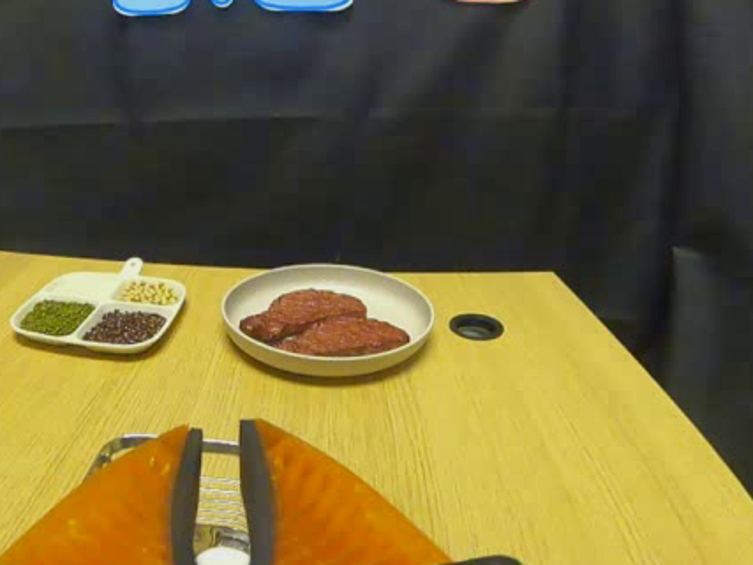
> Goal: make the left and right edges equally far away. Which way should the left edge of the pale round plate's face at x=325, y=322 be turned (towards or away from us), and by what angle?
Turn it away from us by 6 degrees
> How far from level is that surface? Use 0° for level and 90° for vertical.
2 degrees
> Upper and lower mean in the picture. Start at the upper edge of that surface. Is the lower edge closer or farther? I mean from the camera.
Closer
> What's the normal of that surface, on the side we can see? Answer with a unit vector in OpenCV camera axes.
x=0.08, y=-0.90, z=-0.43
